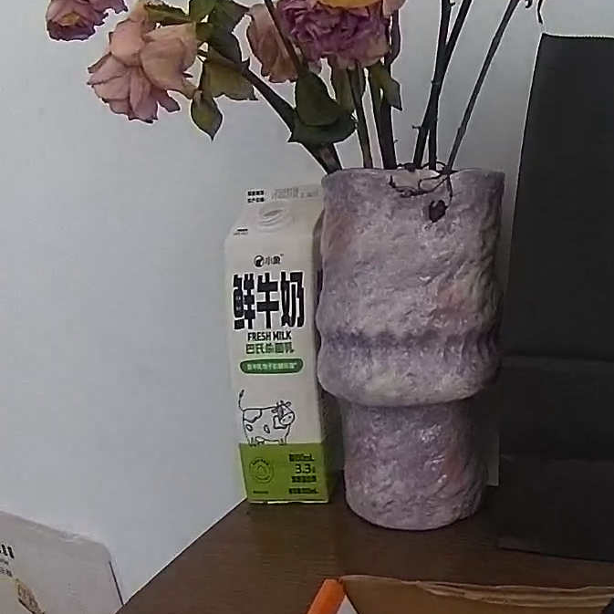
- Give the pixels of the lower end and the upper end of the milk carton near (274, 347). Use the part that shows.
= (287, 507) and (277, 186)
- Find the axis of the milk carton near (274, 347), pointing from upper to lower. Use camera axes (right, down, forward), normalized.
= x=0.02, y=0.99, z=0.13
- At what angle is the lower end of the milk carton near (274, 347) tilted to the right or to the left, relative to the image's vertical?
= right by 2 deg
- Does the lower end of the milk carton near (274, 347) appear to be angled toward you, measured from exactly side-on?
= no
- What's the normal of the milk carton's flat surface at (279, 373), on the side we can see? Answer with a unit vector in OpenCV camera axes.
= x=-0.29, y=0.13, z=-0.95
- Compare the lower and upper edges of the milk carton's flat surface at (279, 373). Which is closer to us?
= upper
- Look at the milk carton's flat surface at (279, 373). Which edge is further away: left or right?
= left
